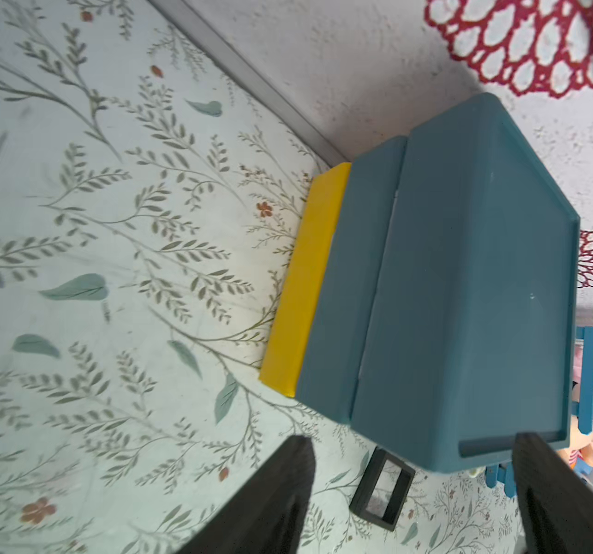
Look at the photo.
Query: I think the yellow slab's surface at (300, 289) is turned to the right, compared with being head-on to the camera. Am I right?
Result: No.
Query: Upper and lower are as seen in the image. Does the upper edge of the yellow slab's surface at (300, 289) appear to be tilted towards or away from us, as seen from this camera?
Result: Away.
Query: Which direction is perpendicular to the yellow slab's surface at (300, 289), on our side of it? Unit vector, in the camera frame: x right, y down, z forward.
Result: (-0.87, -0.28, -0.41)
